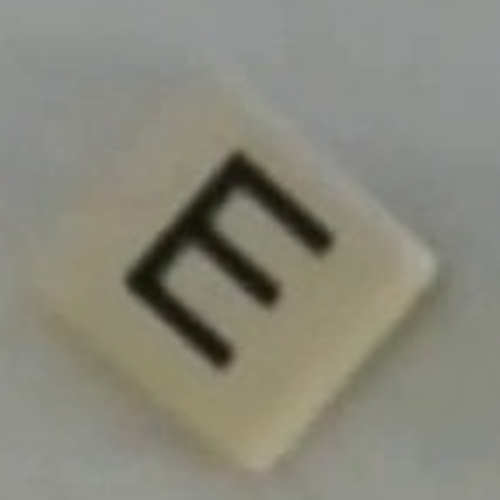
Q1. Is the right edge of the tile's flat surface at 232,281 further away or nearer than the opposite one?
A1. Nearer

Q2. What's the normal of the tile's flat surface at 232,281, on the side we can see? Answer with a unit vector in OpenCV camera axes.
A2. [-0.28, -0.22, -0.93]

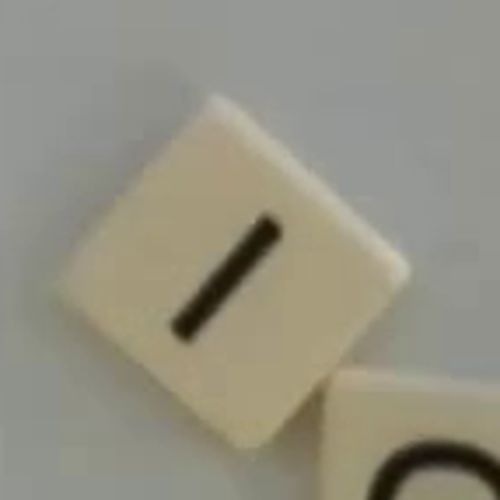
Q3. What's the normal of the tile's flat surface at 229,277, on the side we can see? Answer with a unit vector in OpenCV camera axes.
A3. [-0.12, 0.07, -0.99]

